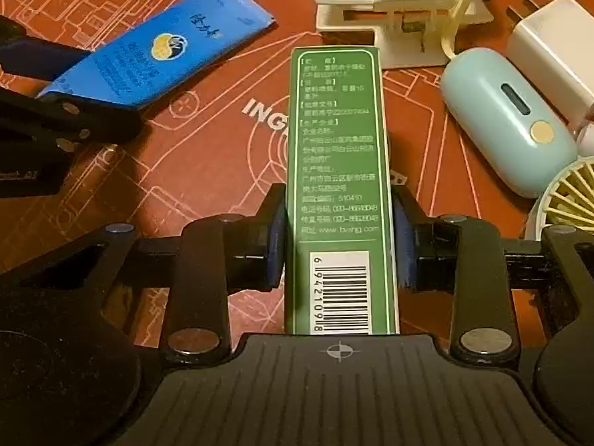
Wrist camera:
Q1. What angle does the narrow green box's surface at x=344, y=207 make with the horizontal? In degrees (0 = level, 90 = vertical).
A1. 7 deg.

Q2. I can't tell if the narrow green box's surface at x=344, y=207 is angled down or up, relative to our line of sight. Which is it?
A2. Up.

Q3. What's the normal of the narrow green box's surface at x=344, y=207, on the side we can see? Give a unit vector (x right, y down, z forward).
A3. x=-0.14, y=-0.38, z=-0.91

